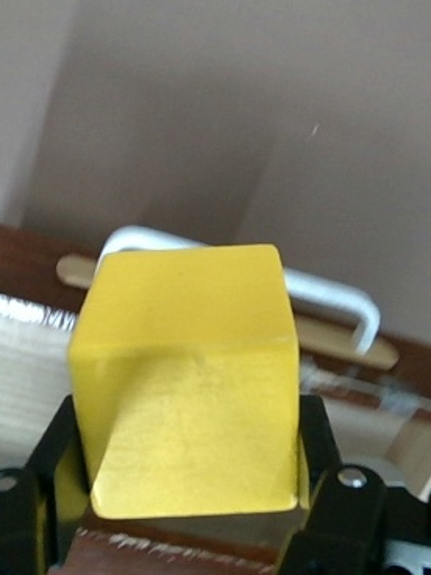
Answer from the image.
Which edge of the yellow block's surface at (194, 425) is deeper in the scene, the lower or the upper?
The lower edge.
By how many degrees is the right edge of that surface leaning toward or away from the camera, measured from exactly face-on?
3° toward the camera.
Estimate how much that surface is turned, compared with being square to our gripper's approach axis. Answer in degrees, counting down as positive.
12
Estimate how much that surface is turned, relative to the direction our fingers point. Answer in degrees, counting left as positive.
0
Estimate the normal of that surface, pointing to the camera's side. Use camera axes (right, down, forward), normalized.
[-0.01, 0.45, -0.89]
